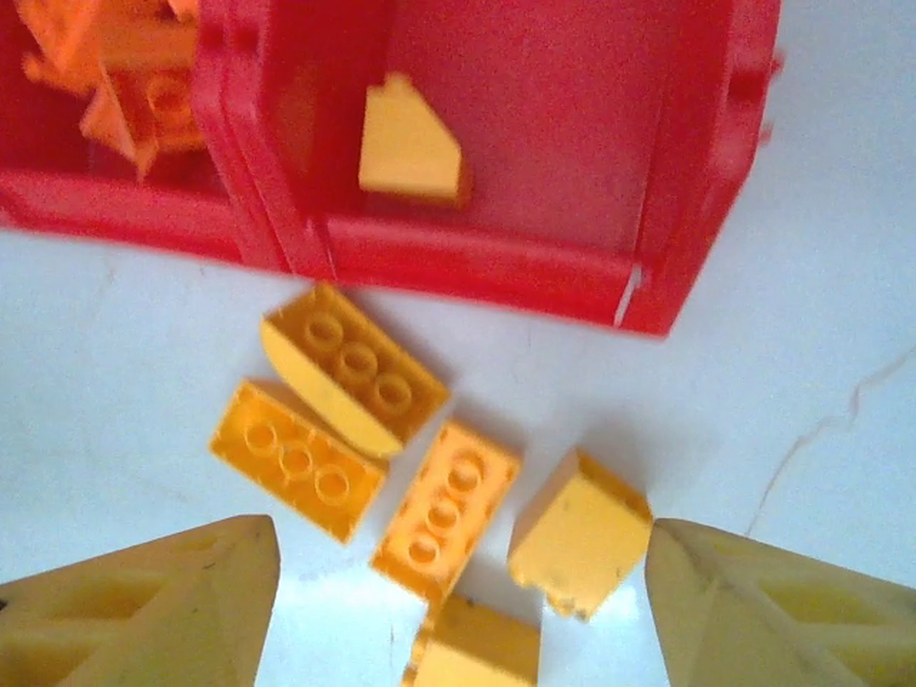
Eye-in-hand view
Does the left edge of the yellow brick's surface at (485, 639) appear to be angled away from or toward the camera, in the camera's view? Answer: Toward.
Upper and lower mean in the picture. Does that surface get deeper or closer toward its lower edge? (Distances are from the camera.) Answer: Closer.
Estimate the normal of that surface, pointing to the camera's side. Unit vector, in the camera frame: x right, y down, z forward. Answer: [0.31, -0.93, -0.18]
